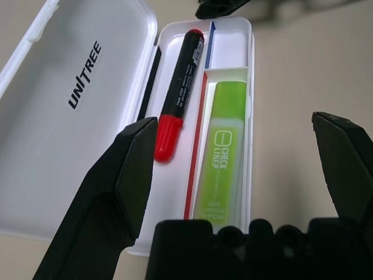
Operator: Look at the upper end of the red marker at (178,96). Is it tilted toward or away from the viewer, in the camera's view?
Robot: Away.
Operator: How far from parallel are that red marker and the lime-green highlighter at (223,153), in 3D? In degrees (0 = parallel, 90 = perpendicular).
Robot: 3 degrees.
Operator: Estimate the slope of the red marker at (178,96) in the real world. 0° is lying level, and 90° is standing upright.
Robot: 2 degrees.
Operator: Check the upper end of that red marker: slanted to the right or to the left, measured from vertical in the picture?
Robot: Right.
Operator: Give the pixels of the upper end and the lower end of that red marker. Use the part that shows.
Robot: (197,29) and (160,162)
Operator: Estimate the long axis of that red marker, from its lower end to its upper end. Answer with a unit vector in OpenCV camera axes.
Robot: (0.21, -0.90, 0.37)
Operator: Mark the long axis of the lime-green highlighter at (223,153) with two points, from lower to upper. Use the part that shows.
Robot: (214,231) and (231,80)
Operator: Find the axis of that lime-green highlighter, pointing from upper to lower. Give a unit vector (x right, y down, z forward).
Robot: (-0.17, 0.90, -0.41)
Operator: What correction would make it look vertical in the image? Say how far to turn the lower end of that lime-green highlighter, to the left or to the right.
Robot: Turn it 7 degrees right.
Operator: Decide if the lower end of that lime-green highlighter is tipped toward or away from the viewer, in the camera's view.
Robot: Toward.
